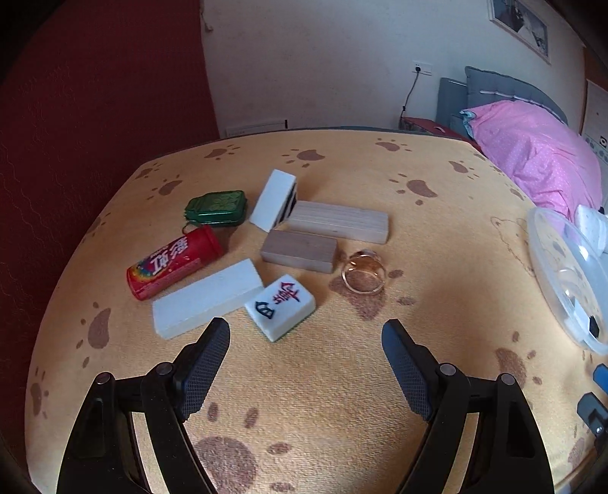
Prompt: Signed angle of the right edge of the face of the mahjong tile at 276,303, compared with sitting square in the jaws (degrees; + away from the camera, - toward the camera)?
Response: -3

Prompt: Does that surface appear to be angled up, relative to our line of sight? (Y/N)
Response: Y

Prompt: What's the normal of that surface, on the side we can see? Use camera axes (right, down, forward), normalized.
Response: x=-0.05, y=-0.68, z=-0.73

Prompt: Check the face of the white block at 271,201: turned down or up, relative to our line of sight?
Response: Up

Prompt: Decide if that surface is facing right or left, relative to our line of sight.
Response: Left

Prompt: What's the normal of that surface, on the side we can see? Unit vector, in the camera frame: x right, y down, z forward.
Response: x=-0.45, y=-0.09, z=-0.89

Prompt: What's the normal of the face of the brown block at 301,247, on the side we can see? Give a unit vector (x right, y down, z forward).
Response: x=-0.07, y=-0.66, z=-0.75

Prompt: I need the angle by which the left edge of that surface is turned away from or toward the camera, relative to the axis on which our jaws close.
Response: Away by 5°

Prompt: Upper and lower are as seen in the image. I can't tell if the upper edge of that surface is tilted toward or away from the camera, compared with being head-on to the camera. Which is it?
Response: Away

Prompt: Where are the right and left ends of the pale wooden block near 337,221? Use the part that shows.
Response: 389,229 and 285,214

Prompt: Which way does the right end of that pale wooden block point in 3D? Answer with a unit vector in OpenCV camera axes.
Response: x=0.96, y=0.15, z=-0.22

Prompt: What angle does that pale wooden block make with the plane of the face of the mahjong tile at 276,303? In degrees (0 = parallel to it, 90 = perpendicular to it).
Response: 1°

